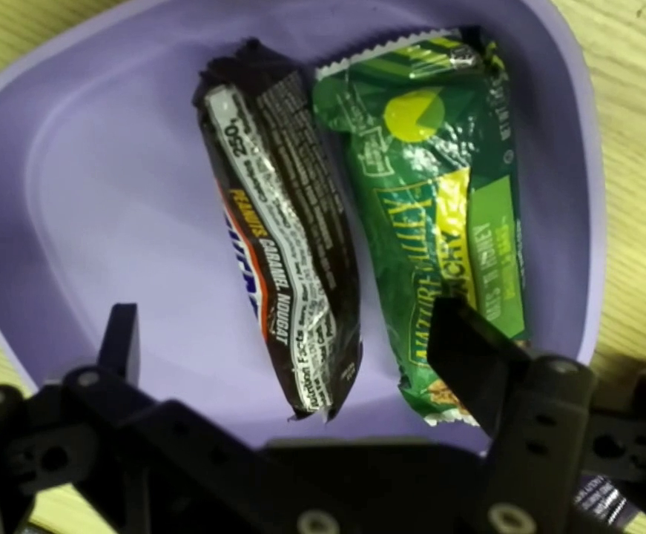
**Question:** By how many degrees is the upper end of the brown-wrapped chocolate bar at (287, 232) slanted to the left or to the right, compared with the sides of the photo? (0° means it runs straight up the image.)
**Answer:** left by 15°

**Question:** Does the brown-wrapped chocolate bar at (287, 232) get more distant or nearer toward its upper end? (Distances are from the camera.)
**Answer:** nearer

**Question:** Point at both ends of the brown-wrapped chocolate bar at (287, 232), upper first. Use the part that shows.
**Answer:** (237, 45) and (337, 418)

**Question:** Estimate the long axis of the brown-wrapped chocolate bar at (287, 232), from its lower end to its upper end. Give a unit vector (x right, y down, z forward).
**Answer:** x=-0.19, y=-0.83, z=-0.52

